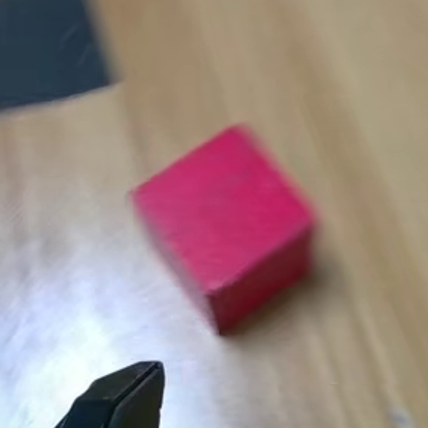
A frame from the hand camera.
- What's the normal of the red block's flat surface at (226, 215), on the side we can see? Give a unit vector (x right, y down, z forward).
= (-0.08, -0.45, -0.89)
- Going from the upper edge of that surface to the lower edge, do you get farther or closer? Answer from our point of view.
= closer
